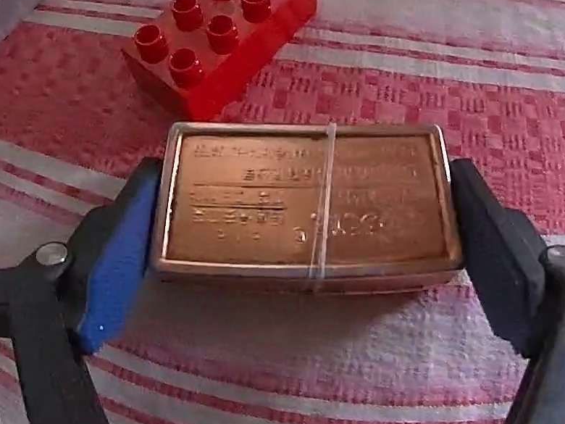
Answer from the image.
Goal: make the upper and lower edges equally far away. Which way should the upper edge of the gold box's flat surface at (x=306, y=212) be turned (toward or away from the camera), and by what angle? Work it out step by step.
Normal (right, down, forward): [-0.02, -0.34, -0.94]
Result: turn it toward the camera by 20°

